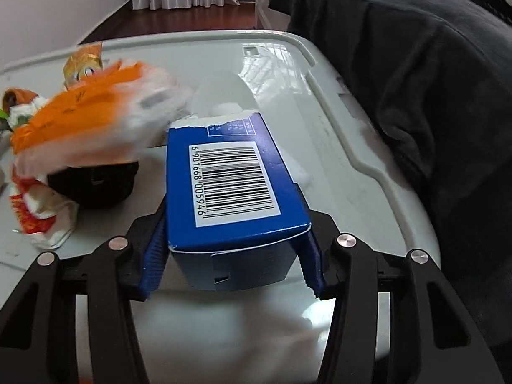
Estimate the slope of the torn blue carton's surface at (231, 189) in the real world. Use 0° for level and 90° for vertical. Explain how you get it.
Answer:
Normal (right, down, forward): (0.05, -0.59, -0.80)
Up: (0.08, -0.58, -0.81)
Result: 2°.
